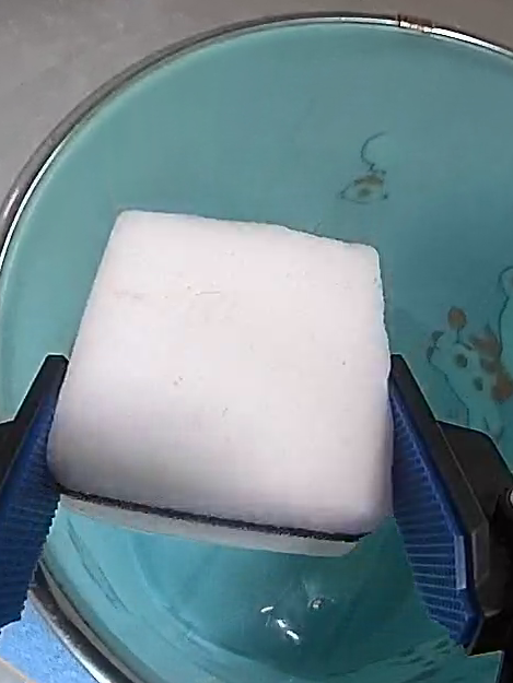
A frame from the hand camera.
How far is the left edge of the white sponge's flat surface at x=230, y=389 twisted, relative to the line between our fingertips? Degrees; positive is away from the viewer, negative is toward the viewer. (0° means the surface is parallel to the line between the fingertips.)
-3
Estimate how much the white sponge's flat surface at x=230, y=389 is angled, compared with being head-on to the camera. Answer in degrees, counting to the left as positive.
-6
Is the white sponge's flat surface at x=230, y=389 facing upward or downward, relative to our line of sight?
Up
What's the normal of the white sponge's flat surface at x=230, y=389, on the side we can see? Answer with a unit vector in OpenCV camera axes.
x=0.12, y=-0.54, z=-0.84
